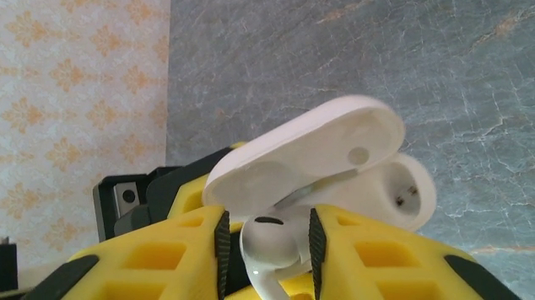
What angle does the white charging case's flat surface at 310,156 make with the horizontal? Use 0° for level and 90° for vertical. 55°
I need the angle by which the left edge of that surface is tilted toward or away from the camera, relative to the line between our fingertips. Toward the camera by 1°
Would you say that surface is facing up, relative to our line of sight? Nope
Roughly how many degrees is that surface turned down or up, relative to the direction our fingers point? Down by 5°
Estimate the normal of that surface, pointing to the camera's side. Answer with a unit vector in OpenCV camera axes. [0.01, 0.65, -0.76]
